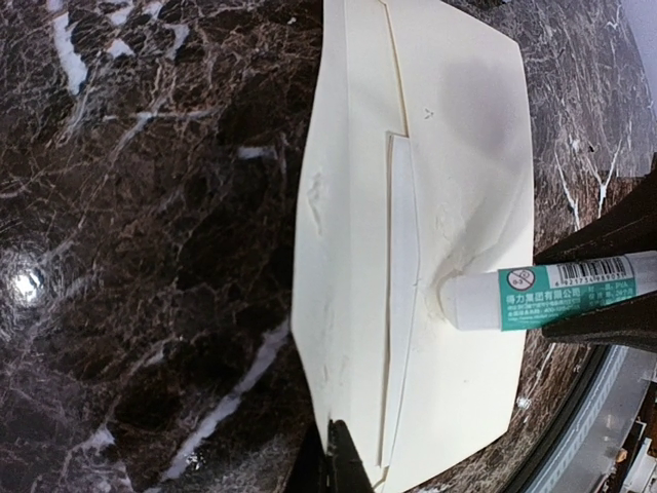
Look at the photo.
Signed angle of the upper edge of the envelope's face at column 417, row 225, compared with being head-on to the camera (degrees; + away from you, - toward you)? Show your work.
Normal (right, down, forward): (0.47, 0.07, -0.88)
Result: -2

